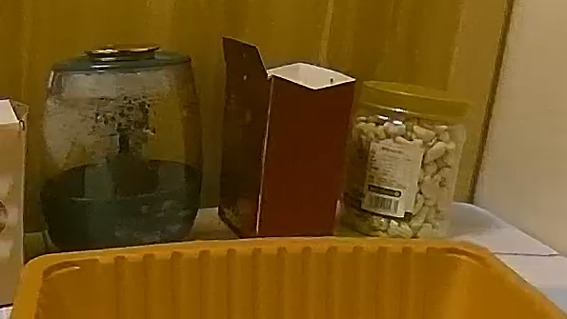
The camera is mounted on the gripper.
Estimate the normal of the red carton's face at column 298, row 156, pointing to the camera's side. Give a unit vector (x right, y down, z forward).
[0.30, 0.23, -0.92]

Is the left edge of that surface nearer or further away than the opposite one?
nearer

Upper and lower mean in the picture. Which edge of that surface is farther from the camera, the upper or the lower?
lower

